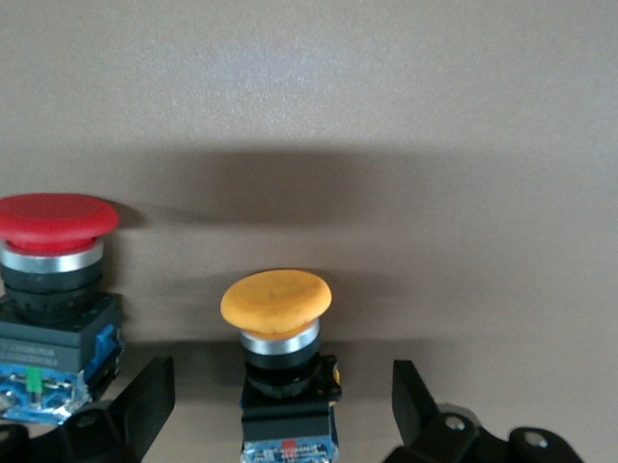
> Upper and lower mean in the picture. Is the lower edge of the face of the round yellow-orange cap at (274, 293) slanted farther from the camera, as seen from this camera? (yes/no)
No
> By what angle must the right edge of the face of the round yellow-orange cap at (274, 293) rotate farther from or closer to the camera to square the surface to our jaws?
Turn it 3° farther from the camera
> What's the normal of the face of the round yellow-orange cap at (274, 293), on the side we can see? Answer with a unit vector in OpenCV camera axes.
[-0.06, -0.93, -0.36]
